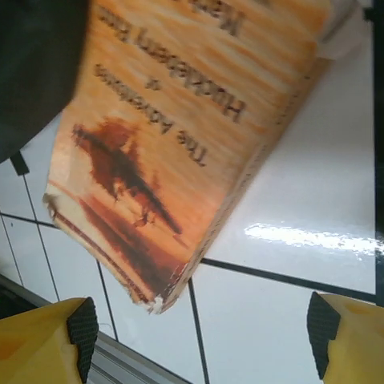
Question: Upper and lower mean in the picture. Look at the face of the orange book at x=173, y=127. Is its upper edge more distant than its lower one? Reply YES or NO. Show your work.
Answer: Normal (right, down, forward): x=-0.59, y=0.32, z=-0.75
Result: NO

